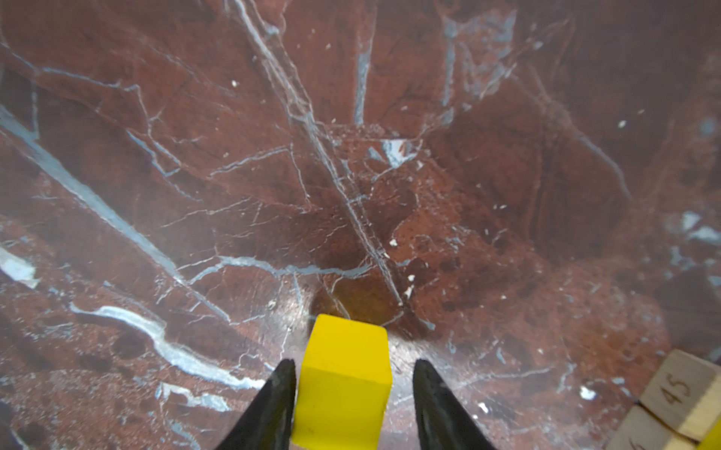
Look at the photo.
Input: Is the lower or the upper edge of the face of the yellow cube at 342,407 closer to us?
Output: upper
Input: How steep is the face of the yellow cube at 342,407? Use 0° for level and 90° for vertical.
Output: 3 degrees
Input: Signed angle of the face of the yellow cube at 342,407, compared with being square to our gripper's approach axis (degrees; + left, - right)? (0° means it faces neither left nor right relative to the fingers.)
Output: 5
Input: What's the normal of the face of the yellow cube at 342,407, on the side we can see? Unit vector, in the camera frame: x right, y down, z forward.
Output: x=-0.04, y=0.13, z=-0.99
